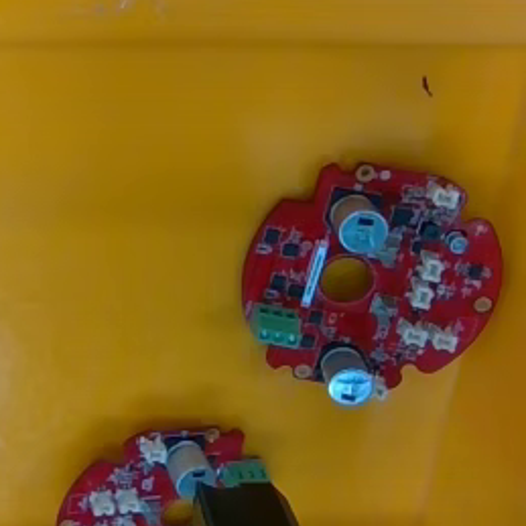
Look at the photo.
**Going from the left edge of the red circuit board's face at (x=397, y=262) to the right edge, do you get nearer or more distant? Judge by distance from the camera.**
More distant.

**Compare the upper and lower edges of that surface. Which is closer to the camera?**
Upper.

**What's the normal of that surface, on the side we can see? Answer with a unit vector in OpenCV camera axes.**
x=0.12, y=0.48, z=-0.87

